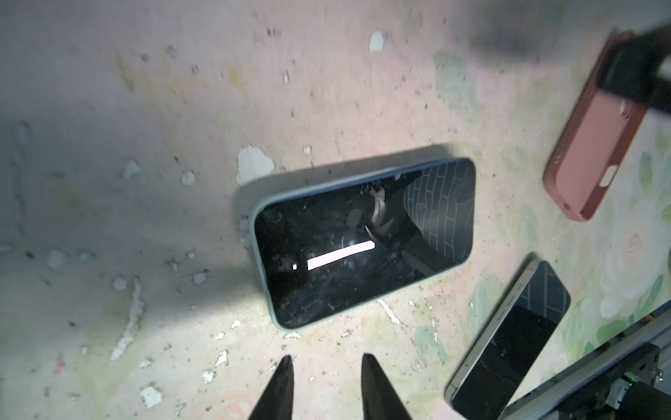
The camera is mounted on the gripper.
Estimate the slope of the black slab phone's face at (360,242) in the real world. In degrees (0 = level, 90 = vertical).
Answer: 2°
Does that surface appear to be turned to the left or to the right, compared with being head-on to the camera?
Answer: To the right
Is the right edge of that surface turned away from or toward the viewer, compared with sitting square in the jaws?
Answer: Away from the viewer
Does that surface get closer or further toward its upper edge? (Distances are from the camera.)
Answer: Closer
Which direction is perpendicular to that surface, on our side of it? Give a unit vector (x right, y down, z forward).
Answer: x=0.38, y=0.10, z=-0.92
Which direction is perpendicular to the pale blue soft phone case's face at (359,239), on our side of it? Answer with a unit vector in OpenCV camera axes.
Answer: x=0.38, y=0.10, z=-0.92
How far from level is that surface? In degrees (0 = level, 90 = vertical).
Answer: 2°
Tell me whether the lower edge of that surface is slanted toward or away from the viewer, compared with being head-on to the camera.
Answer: Away from the viewer
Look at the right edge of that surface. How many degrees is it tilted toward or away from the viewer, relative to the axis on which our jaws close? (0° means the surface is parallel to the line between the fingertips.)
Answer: 20° away from the viewer
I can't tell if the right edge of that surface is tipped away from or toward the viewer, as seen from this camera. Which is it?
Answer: Away from the viewer
